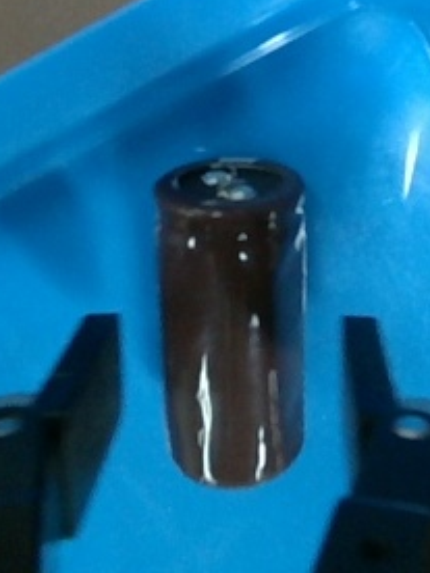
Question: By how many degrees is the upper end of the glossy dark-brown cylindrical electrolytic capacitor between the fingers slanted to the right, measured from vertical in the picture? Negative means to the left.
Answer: -2

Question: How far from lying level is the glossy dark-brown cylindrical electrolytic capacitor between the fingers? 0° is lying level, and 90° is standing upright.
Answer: 2°

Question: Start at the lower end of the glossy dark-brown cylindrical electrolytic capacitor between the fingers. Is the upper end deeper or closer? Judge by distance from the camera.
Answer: Closer

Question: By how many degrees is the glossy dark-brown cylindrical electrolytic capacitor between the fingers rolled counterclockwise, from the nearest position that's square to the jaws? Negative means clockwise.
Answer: 0

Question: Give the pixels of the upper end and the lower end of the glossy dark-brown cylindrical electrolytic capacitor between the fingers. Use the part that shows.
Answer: 226,160 and 236,485

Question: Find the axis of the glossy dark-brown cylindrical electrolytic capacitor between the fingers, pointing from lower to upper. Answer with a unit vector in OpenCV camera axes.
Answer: (-0.04, -0.90, -0.43)

